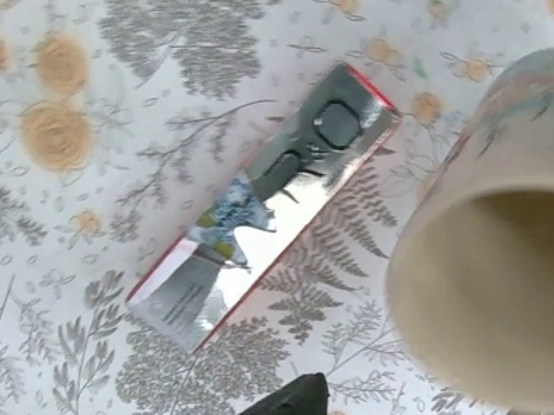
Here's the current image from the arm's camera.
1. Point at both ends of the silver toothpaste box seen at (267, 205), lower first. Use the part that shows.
(159, 332) and (371, 84)
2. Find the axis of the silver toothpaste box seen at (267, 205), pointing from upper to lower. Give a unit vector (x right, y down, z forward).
x=-0.63, y=0.75, z=0.20
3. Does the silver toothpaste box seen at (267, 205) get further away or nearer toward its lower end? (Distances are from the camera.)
Further away
